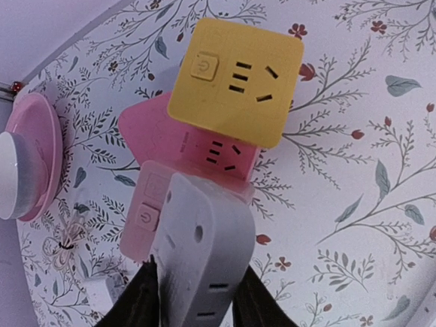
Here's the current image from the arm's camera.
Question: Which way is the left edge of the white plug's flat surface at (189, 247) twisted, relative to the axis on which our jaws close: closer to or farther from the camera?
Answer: Farther

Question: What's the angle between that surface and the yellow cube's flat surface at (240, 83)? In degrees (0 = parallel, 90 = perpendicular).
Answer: 50 degrees

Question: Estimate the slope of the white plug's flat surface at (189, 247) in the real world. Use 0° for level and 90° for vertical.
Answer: 36 degrees

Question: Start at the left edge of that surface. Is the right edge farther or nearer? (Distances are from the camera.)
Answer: Nearer

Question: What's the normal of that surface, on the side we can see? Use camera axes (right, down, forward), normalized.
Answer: [-0.82, -0.22, -0.53]

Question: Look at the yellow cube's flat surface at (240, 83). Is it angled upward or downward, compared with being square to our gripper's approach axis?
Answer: Up

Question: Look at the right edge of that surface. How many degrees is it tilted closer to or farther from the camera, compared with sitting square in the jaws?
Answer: Closer by 14 degrees

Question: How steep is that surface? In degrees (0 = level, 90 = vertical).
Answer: 14 degrees

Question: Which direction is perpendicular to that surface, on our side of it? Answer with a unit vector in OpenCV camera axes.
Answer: [-0.16, 0.07, -0.99]

